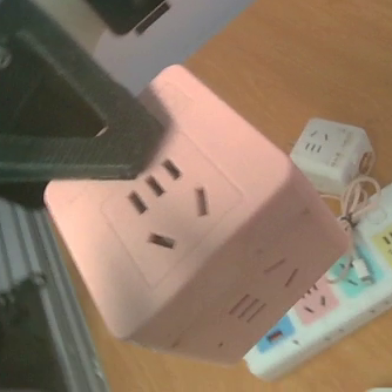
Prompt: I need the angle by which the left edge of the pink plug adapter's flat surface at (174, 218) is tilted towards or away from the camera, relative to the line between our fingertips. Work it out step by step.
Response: Normal (right, down, forward): x=-0.50, y=-0.34, z=-0.80
Line between the fingertips: x=1.00, y=0.00, z=-0.03
Result: 28° away

